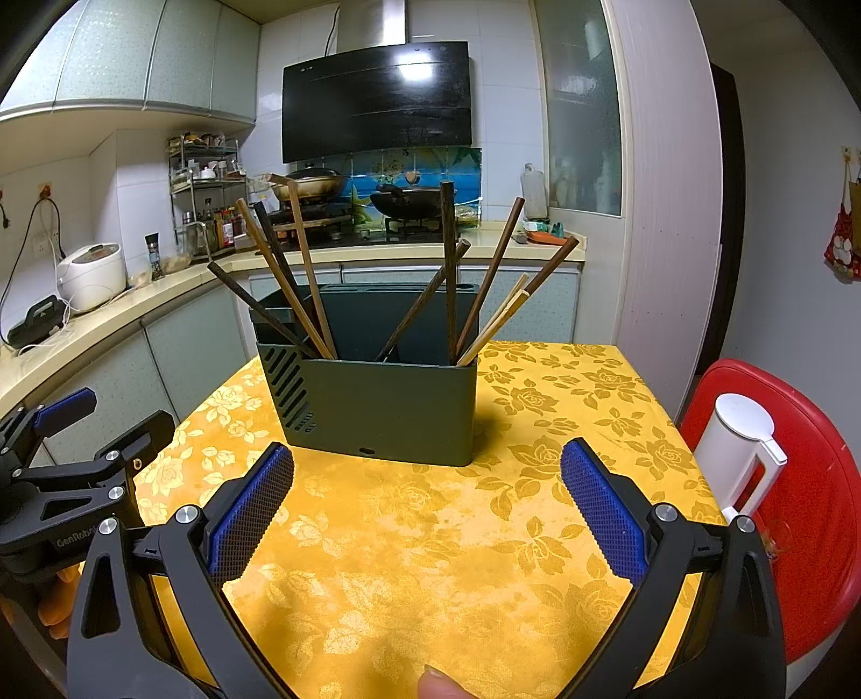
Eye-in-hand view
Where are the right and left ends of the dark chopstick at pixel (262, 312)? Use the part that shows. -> (317, 359) and (209, 263)
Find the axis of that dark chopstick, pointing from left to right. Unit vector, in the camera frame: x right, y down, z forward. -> x=0.57, y=0.61, z=0.55
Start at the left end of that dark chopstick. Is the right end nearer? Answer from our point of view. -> no
